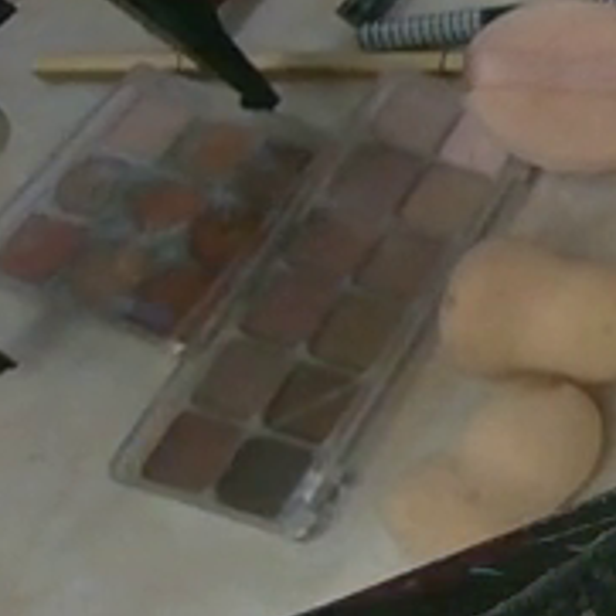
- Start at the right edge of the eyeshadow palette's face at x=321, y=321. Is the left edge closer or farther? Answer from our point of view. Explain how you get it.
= Normal (right, down, forward): x=-0.45, y=-0.39, z=-0.81
Result: Farther.
